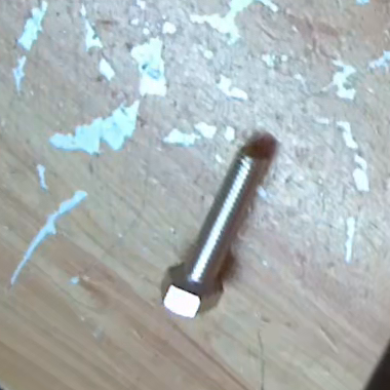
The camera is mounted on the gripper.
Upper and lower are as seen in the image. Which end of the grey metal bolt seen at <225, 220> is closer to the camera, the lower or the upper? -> the upper end
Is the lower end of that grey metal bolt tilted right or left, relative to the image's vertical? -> left
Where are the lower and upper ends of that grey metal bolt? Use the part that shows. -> <178, 315> and <267, 135>
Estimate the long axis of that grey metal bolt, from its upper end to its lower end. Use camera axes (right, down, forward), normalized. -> [-0.36, 0.83, 0.43]
